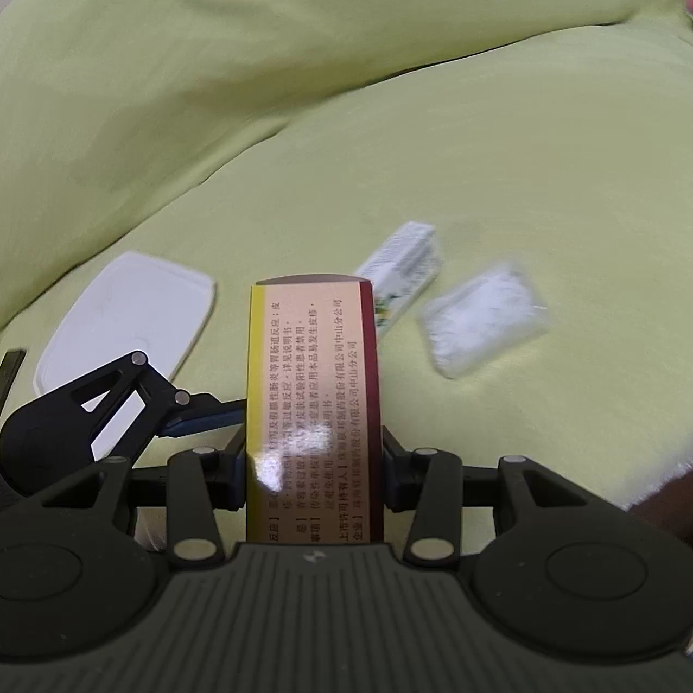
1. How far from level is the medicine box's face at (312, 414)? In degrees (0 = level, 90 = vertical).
26°
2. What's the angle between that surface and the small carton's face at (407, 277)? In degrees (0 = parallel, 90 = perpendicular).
49°
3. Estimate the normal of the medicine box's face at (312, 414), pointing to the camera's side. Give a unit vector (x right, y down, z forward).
(0.07, -0.30, -0.95)
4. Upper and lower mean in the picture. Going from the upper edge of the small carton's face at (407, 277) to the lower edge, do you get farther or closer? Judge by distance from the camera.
farther
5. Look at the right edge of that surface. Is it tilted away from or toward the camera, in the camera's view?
away from the camera
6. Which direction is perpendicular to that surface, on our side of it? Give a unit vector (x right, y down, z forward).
(0.61, 0.30, -0.73)
